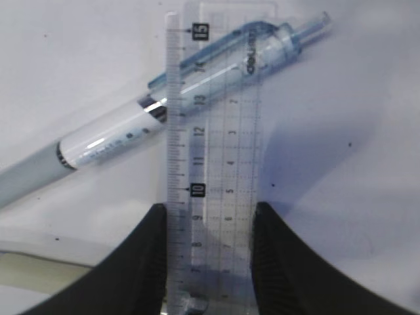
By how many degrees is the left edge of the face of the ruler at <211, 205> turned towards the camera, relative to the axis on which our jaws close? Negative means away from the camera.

2

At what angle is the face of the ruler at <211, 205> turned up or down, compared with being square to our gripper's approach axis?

12° up

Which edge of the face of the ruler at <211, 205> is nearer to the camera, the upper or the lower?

Upper

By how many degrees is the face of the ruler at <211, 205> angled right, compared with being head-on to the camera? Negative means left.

4

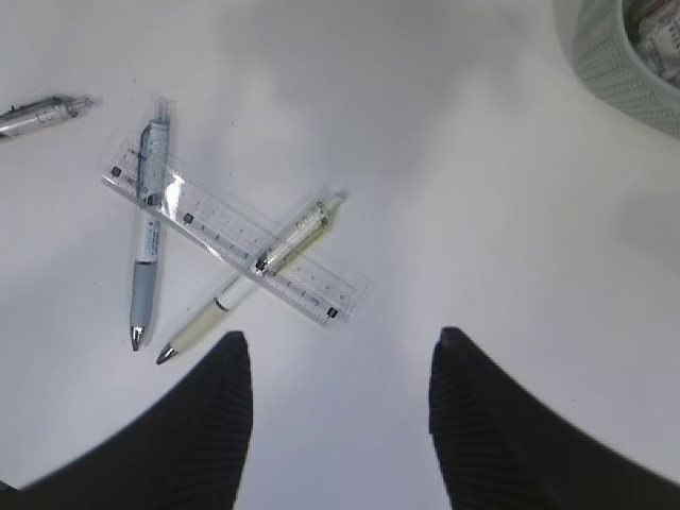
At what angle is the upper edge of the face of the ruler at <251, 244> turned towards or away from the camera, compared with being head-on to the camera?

6° towards

